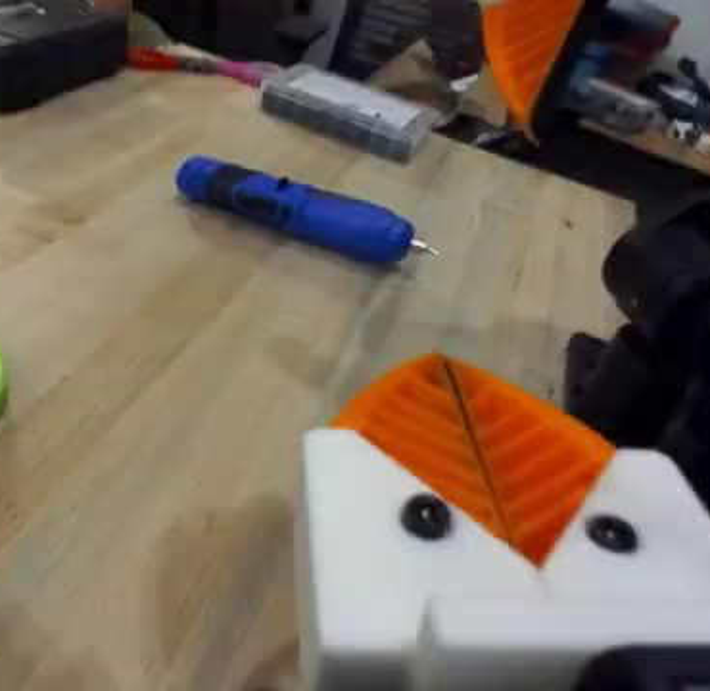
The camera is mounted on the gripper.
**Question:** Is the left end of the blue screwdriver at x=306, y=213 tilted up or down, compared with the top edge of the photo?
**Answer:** up

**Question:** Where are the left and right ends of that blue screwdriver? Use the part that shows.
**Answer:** x=178, y=169 and x=433, y=256

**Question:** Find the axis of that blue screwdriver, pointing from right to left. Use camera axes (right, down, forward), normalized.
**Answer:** x=-0.93, y=-0.35, z=0.06

